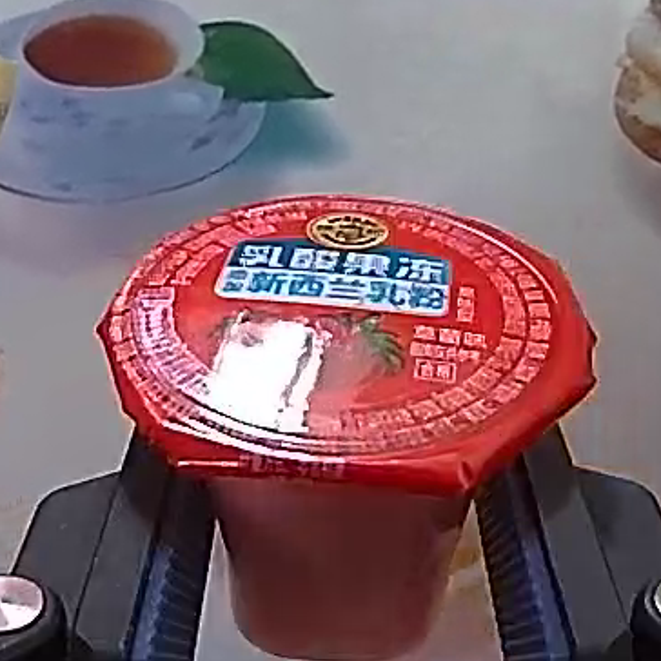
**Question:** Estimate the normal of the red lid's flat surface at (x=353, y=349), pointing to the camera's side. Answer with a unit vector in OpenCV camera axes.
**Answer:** x=-0.01, y=-0.76, z=-0.65

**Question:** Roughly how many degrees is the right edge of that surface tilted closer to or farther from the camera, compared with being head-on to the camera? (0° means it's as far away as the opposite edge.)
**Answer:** 0°.

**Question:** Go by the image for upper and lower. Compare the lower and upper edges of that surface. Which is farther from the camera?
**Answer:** The upper edge.

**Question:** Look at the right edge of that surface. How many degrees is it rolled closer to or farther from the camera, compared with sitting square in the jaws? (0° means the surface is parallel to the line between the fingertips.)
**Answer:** 1° closer to the camera.

